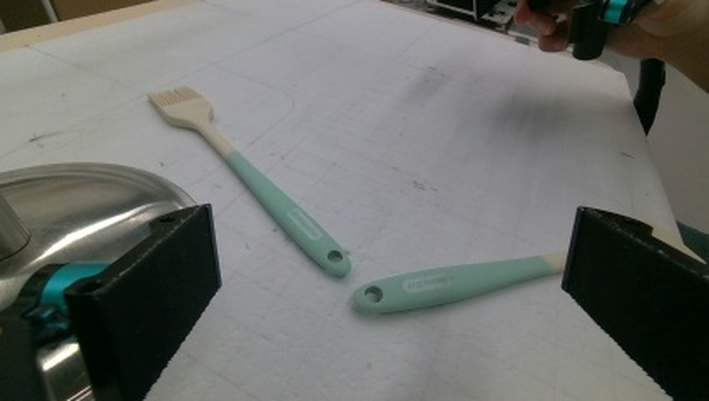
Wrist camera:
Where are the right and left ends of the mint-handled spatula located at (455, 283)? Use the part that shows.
(568, 261) and (354, 303)
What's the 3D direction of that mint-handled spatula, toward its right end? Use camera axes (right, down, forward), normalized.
[0.94, -0.08, 0.34]
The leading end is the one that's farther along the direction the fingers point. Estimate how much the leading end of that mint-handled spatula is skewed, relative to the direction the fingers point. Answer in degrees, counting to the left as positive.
-70
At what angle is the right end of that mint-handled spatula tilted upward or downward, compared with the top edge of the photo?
11 degrees upward
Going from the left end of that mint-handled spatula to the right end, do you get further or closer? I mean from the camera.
further
